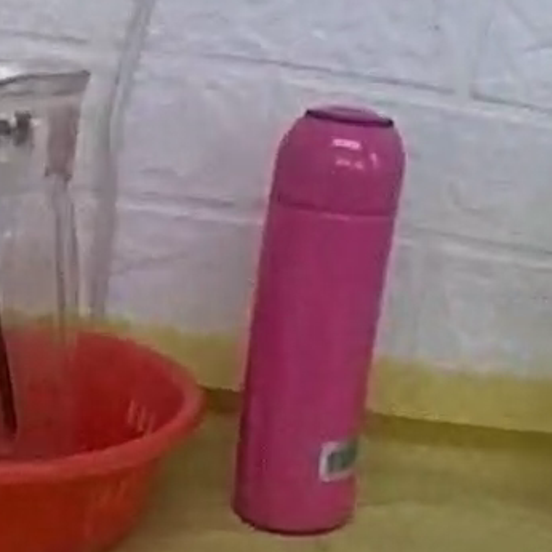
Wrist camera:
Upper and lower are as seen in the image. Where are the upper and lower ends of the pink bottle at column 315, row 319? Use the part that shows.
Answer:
column 350, row 107 and column 293, row 533
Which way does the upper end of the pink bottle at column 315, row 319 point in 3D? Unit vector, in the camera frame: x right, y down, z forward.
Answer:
x=0.11, y=-0.97, z=-0.21
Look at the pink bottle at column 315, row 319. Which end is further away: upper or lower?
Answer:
lower
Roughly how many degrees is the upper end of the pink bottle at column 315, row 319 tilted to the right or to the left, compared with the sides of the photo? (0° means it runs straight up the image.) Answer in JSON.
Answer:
{"direction": "right", "degrees": 8}
